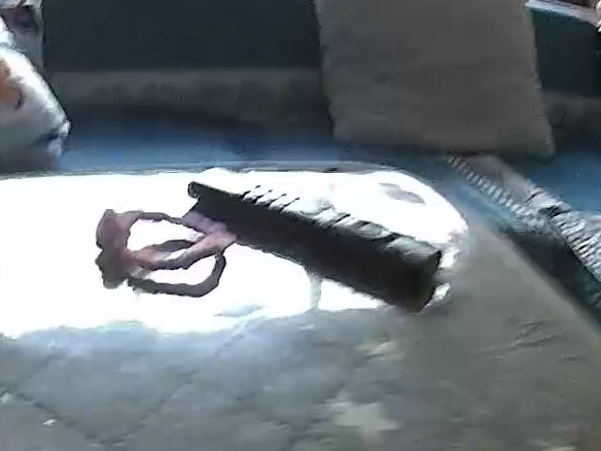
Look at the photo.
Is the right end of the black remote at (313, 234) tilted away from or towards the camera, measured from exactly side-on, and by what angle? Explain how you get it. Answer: Ends: right (436, 285); left (188, 187)
Axis, left to right (right, down, forward): [0.87, 0.32, -0.38]
Result: towards the camera by 22 degrees
